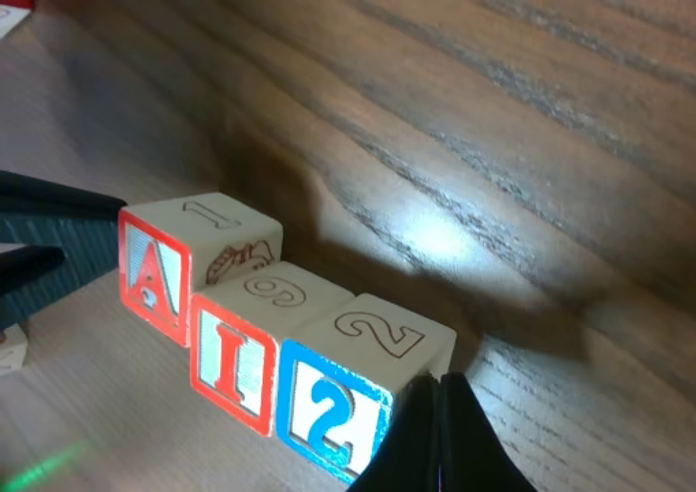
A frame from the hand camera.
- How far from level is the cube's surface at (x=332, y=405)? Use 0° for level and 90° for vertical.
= 1°
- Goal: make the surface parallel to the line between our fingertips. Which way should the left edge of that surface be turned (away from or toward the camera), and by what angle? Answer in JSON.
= {"turn": "toward", "degrees": 26}
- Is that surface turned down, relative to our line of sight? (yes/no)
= yes
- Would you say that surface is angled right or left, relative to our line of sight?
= left
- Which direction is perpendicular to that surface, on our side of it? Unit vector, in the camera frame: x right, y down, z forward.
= x=-0.60, y=0.21, z=-0.77
